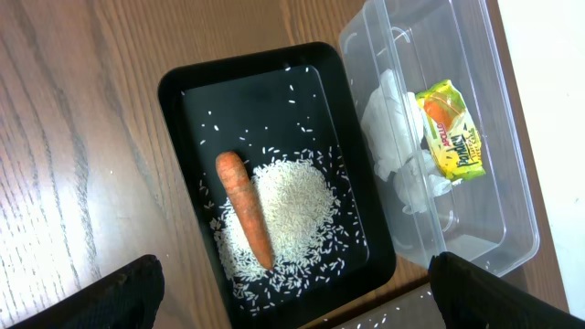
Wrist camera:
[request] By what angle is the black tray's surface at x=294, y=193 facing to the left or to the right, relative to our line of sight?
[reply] 18 degrees right
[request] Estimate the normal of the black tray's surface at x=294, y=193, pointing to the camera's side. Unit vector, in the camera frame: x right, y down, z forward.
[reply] (0.30, -0.03, -0.95)
